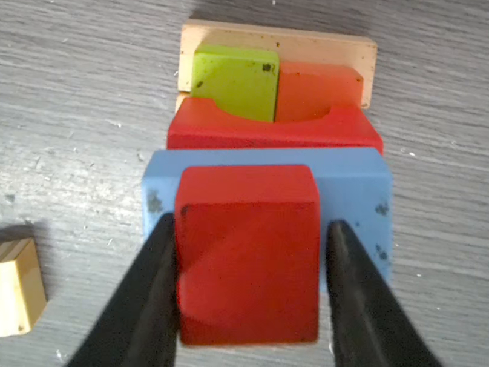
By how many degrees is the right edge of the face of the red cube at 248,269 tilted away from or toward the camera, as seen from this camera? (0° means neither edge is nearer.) 0 degrees
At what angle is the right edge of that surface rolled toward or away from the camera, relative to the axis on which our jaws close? Away by 1 degree
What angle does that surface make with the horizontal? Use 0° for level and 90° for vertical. 3 degrees
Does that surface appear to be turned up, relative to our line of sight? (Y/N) N
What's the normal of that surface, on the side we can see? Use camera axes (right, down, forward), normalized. [-0.02, 0.44, -0.90]
